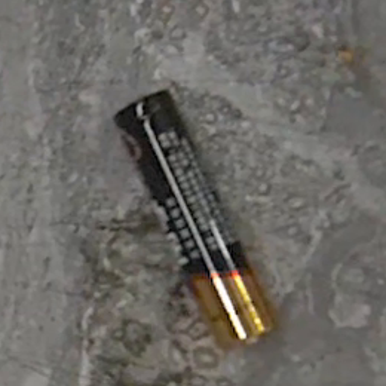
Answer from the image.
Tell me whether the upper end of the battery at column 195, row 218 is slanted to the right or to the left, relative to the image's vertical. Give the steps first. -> Ends: upper column 139, row 98; lower column 252, row 342
Result: left
